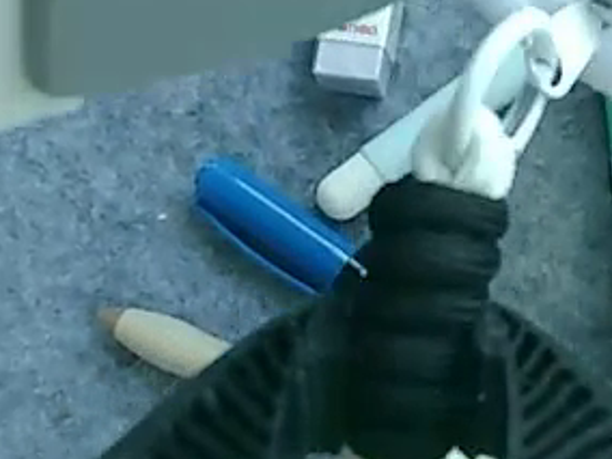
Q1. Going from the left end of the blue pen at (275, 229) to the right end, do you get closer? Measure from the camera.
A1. yep

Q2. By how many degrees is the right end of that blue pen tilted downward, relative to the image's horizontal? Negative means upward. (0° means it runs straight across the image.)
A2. 36

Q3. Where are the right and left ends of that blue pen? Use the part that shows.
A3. (353, 285) and (196, 171)

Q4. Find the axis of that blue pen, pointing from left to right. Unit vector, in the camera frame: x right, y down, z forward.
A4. [0.78, 0.57, -0.25]

